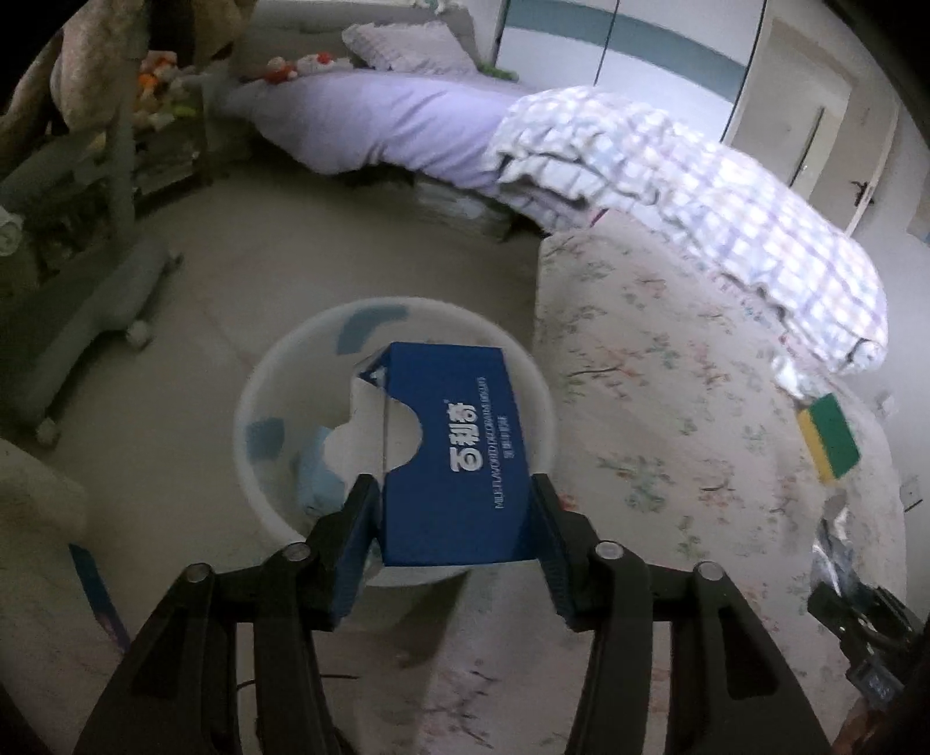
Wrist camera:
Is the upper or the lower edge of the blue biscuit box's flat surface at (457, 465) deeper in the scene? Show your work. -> Normal (right, down, forward): [0.11, -0.63, -0.77]
Result: The upper edge.
